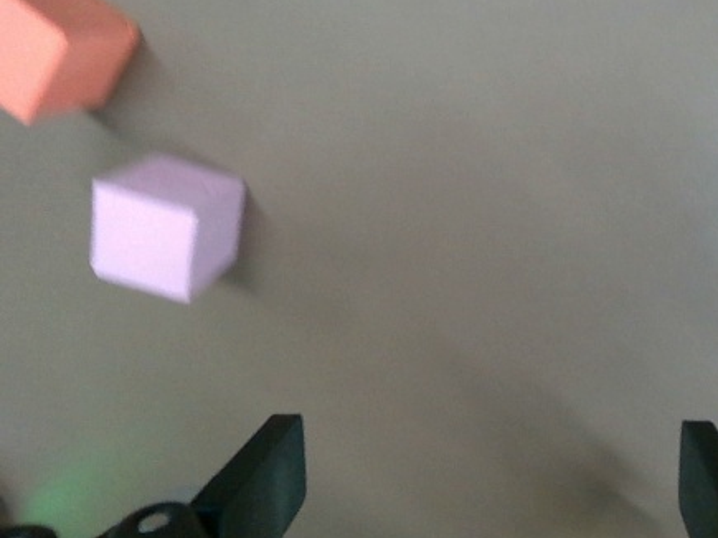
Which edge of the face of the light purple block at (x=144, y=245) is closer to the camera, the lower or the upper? Upper
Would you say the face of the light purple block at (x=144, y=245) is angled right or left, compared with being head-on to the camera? Left
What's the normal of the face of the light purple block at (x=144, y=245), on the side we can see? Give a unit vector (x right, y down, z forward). x=-0.29, y=0.43, z=-0.86
